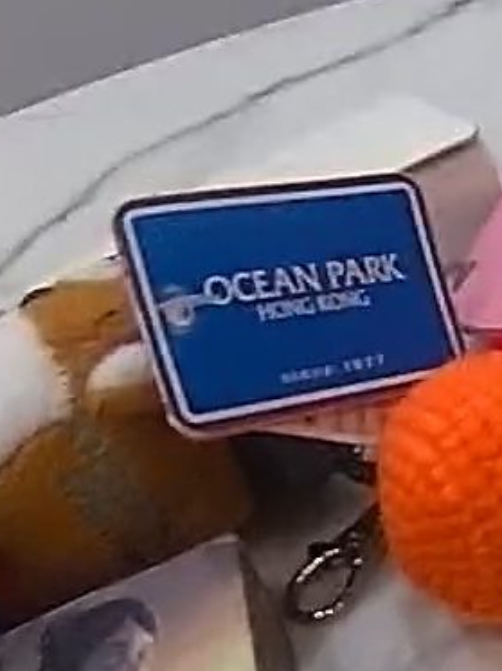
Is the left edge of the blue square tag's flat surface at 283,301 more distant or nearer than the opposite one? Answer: nearer
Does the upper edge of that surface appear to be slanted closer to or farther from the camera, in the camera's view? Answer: farther from the camera
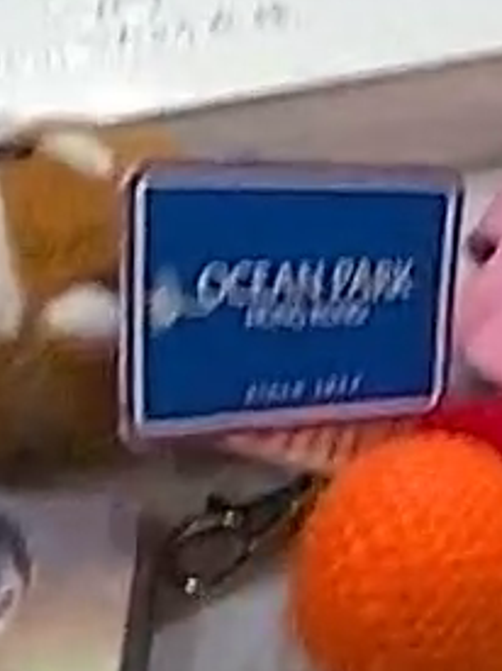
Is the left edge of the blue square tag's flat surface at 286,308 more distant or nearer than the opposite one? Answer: nearer
